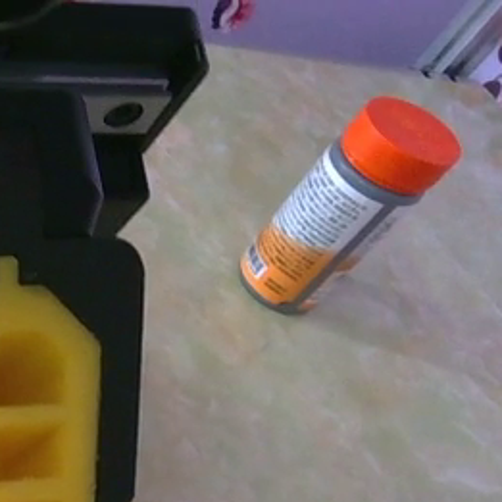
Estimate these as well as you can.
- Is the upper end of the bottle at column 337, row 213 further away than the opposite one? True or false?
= False.
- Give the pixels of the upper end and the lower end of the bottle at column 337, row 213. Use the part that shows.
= column 433, row 114 and column 256, row 297
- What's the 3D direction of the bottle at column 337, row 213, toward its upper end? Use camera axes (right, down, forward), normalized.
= (0.55, -0.66, -0.51)
